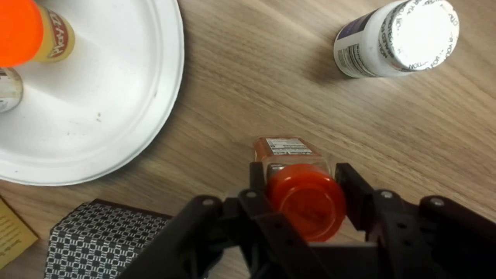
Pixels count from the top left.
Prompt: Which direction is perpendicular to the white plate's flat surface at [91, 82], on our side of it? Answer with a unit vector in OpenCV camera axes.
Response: (0.02, 0.18, -0.98)

